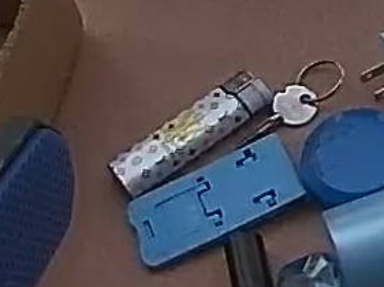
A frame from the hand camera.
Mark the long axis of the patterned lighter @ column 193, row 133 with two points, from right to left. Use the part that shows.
column 268, row 82 and column 119, row 183
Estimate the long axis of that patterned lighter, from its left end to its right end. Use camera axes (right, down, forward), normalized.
(0.82, -0.57, 0.10)
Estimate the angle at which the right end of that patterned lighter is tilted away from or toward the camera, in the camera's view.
6° away
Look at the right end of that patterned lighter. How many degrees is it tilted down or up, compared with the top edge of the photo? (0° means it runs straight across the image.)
34° up
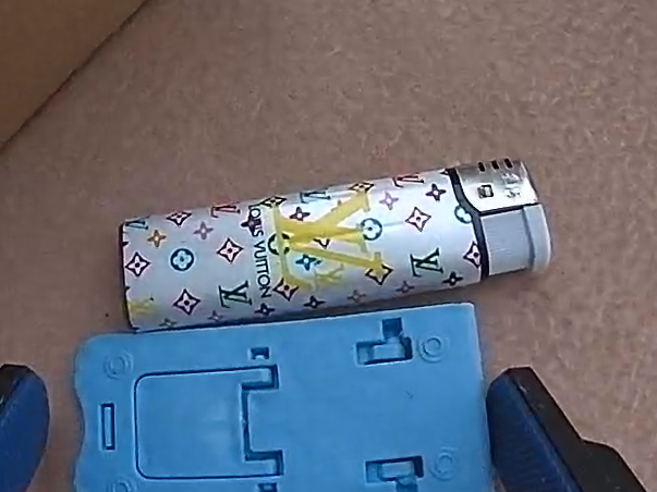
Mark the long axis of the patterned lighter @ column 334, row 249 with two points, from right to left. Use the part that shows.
column 546, row 209 and column 121, row 284
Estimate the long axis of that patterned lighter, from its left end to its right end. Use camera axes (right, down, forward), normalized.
(0.98, -0.17, 0.03)
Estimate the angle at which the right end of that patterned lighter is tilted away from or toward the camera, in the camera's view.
2° away
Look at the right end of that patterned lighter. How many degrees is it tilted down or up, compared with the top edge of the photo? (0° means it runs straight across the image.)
10° up
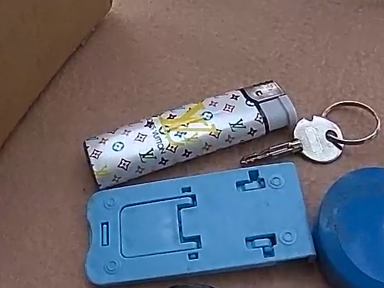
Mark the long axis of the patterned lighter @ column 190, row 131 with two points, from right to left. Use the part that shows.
column 292, row 99 and column 90, row 167
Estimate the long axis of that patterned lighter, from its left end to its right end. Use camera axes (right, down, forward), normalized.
(0.93, -0.32, 0.15)
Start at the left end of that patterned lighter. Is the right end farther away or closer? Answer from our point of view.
Farther away
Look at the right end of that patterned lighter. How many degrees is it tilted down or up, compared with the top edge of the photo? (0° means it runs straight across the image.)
19° up
